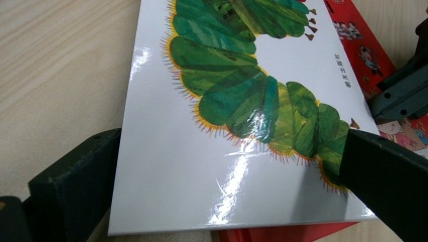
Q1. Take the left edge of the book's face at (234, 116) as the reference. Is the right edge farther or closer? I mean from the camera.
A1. Farther.

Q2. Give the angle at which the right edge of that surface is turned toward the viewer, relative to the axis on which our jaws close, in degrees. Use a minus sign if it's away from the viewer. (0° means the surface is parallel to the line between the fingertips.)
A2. -16

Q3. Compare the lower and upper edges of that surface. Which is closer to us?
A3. The lower edge.

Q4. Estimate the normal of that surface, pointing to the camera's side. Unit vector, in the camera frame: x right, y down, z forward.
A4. [0.28, -0.41, -0.86]

